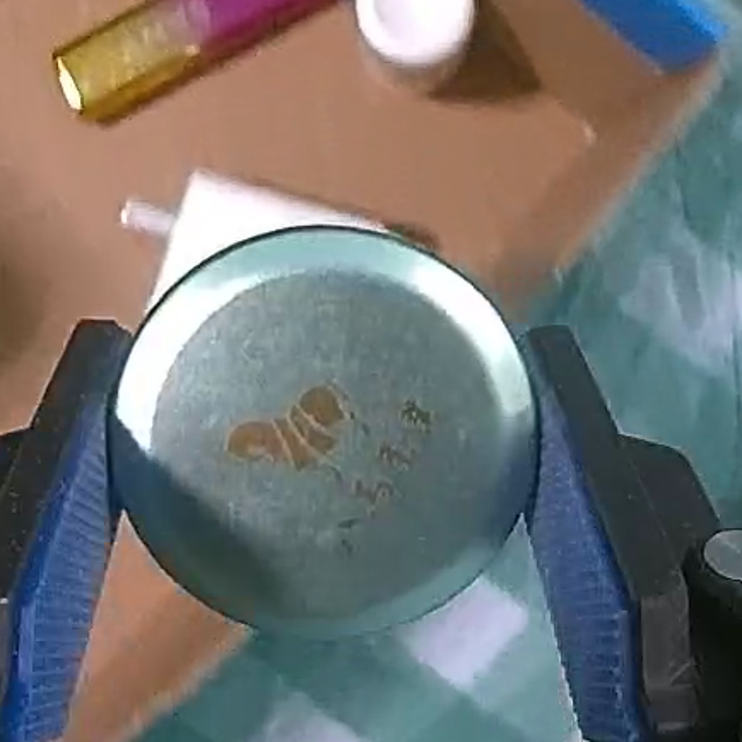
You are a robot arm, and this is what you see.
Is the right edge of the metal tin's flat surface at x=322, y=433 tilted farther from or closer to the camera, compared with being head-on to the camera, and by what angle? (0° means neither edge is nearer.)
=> closer by 4 degrees
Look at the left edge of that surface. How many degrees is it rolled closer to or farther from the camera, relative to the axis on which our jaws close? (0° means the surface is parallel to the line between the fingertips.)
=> farther by 4 degrees
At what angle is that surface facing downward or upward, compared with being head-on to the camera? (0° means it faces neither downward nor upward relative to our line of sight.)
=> down by 15 degrees
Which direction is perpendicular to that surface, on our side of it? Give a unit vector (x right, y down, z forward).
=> [-0.02, 0.20, -0.98]
